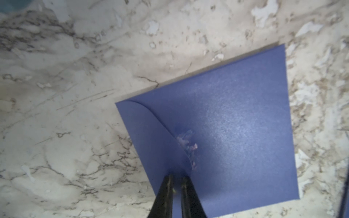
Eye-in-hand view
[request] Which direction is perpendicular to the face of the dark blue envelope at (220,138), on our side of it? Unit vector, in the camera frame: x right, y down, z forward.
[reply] [-0.03, 0.19, -0.98]
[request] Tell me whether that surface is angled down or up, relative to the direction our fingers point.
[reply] Up
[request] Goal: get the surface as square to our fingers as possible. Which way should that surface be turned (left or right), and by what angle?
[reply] Turn it 1° right
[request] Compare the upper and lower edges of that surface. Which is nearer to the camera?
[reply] Upper
